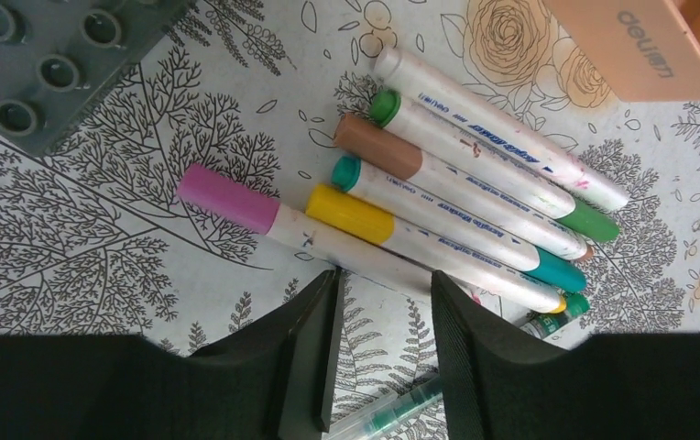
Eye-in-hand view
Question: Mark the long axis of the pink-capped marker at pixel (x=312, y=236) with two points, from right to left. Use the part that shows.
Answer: (x=430, y=290) and (x=182, y=177)

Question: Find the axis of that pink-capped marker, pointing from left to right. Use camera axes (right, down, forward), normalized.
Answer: [0.85, 0.42, 0.31]

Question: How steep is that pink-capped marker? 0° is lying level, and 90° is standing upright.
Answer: 2 degrees

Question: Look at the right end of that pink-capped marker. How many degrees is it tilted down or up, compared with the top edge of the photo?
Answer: down by 24 degrees

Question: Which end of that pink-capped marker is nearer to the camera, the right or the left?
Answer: the left end

